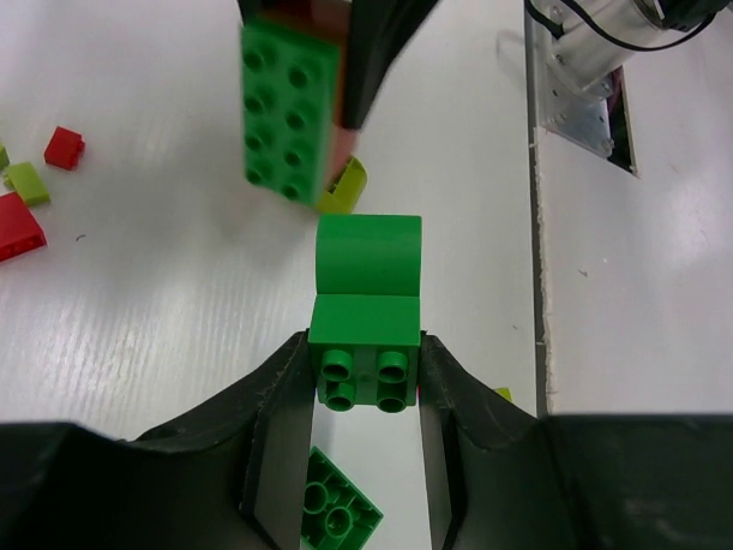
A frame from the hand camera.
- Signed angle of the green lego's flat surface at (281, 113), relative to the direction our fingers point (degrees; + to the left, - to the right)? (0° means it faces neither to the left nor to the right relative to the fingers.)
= 15
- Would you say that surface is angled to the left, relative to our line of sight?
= Yes
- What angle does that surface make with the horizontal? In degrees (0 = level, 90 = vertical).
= 76°
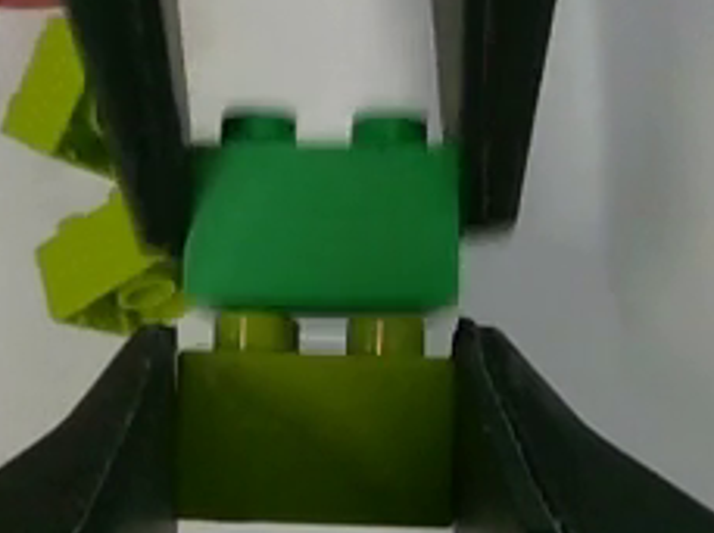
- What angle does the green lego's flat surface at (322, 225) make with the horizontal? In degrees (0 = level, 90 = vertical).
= 27°
